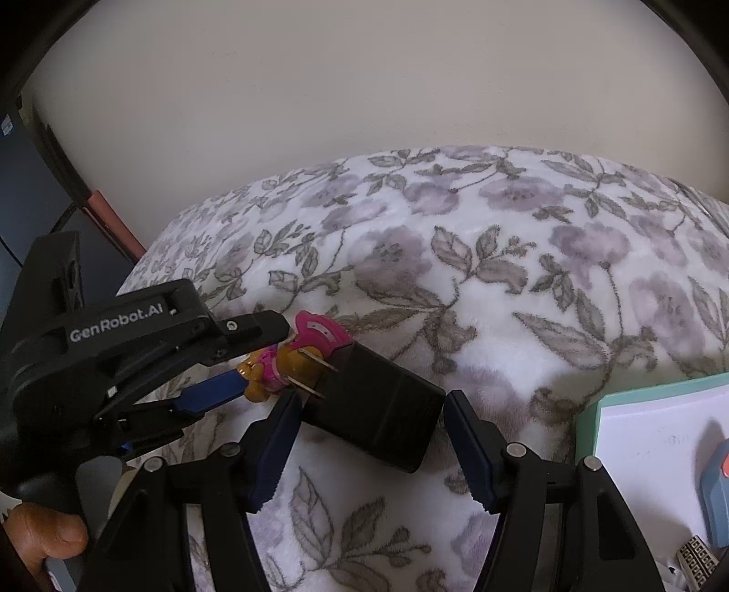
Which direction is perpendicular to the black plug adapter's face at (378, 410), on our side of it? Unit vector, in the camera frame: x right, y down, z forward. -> x=0.33, y=-0.38, z=-0.86
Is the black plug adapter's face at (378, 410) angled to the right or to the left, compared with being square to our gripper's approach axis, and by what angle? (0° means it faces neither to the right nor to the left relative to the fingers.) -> To the right by 24°.
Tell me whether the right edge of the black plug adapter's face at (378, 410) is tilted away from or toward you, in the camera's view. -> Away from me.
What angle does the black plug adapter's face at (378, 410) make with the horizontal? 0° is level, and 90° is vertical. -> 43°.
